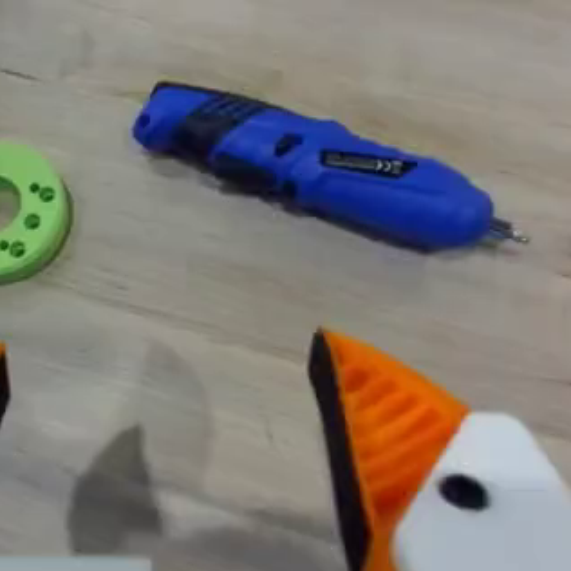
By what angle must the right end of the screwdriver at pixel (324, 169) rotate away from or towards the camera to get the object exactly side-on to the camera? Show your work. Ends: right (526, 245); left (142, 101)
Axis, left to right (right, down, forward): [0.92, 0.39, 0.01]
Result: 0 degrees
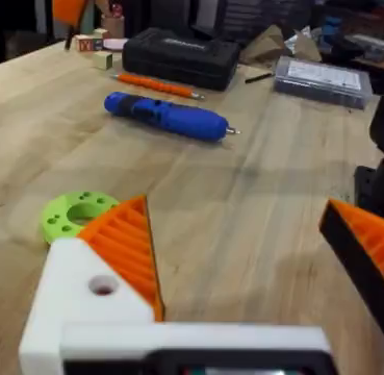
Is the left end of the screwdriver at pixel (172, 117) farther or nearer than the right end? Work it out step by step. Ends: left (105, 100); right (239, 134)
Axis, right to left (right, down, forward): [-0.93, -0.29, 0.21]
Result: farther
